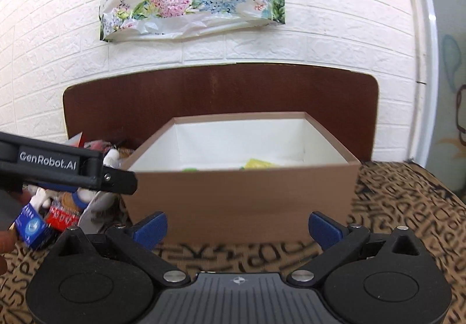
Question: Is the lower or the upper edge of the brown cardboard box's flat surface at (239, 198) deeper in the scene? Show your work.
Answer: Normal (right, down, forward): (-0.04, 0.46, -0.89)
Result: The lower edge

